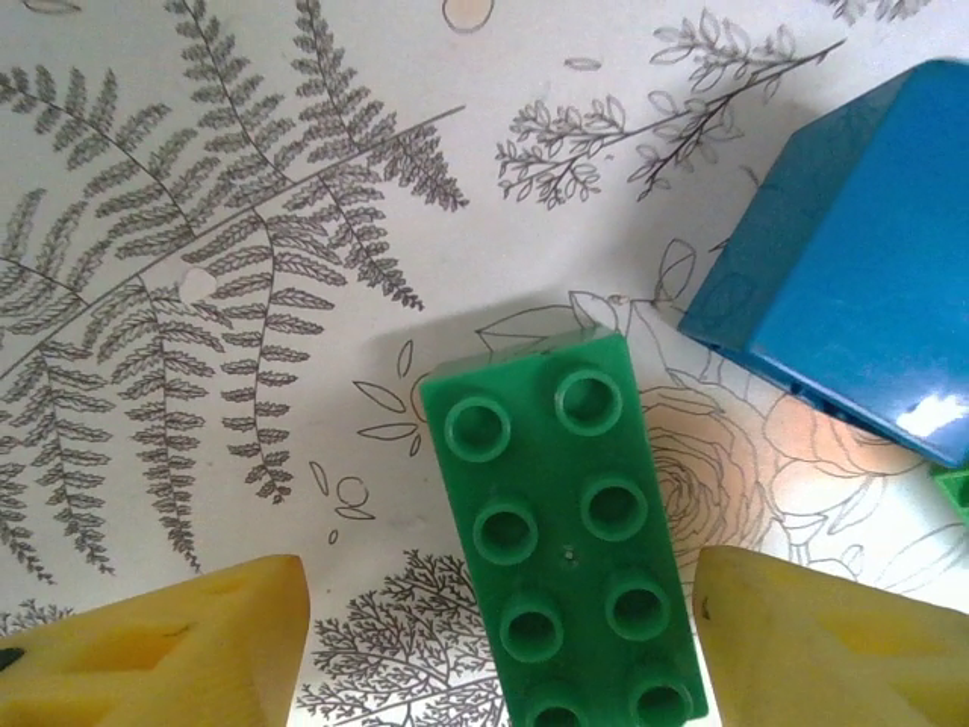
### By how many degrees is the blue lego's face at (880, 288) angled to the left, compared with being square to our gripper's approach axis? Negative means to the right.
4

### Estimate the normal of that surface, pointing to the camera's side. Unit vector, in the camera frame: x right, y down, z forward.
x=-0.08, y=0.13, z=-0.99

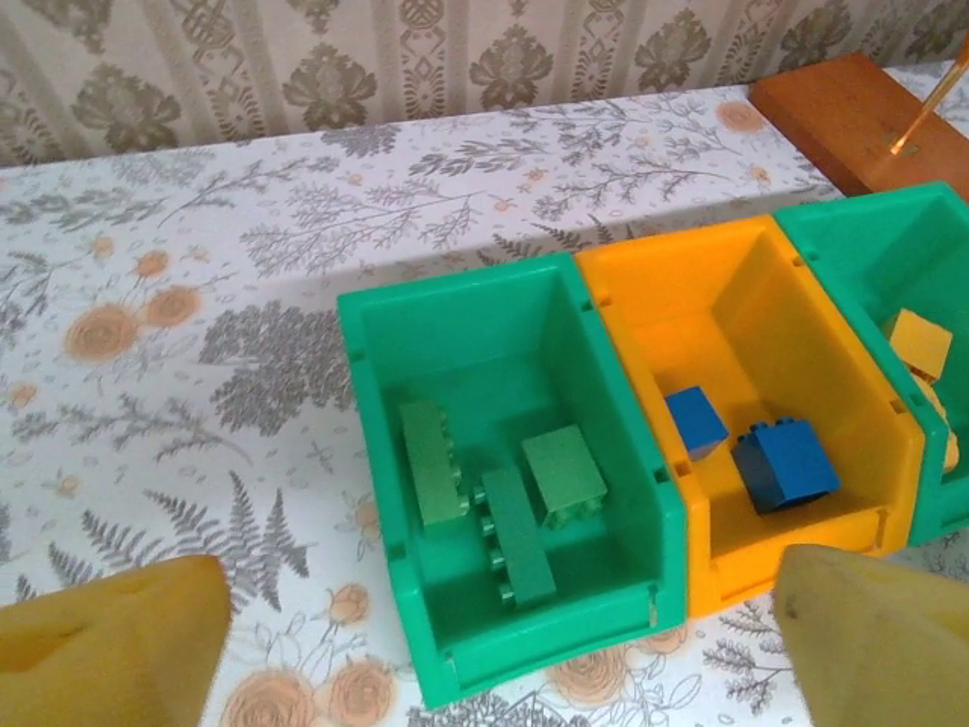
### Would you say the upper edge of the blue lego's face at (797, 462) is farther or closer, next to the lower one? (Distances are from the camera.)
farther

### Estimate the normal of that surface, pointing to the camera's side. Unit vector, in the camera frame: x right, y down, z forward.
x=-0.04, y=-0.46, z=-0.88

